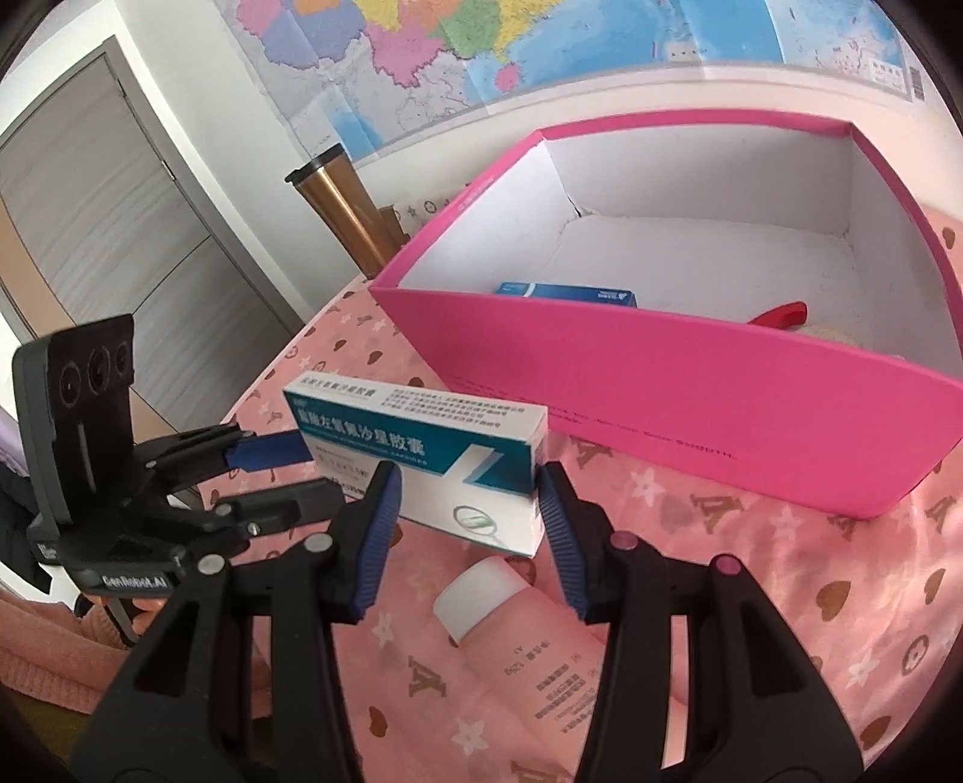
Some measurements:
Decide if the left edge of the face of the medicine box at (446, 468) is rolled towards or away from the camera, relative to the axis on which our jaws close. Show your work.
Normal (right, down, forward): [-0.38, 0.48, -0.79]
Line between the fingertips: [1.00, 0.00, 0.04]
Result: Away.
